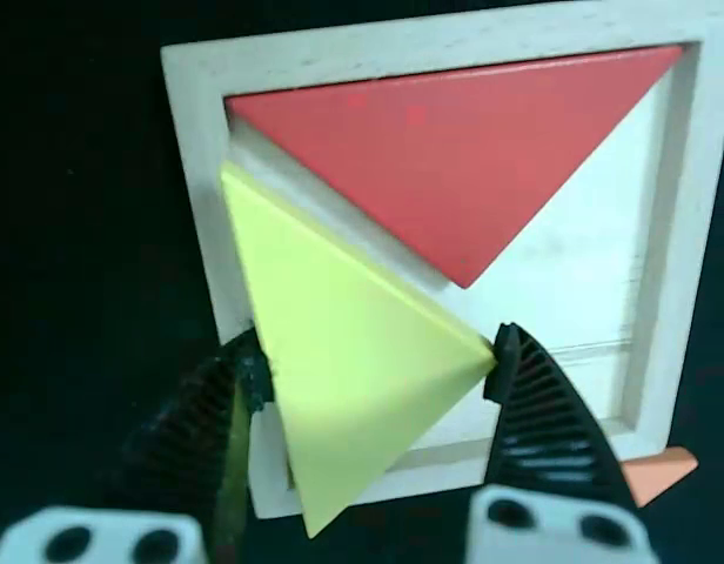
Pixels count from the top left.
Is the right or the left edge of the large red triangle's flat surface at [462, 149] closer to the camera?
left
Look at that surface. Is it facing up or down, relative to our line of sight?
down
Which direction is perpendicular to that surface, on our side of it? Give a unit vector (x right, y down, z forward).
[0.18, 0.37, -0.91]
